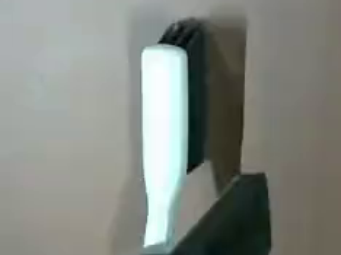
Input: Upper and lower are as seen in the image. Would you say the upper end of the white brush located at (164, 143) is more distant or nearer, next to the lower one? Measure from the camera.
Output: nearer
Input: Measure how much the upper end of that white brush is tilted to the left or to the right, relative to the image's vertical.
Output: right by 1°
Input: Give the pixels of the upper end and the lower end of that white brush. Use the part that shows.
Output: (165, 44) and (163, 249)
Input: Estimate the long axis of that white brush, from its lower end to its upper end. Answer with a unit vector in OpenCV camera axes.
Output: (-0.04, -0.92, -0.38)
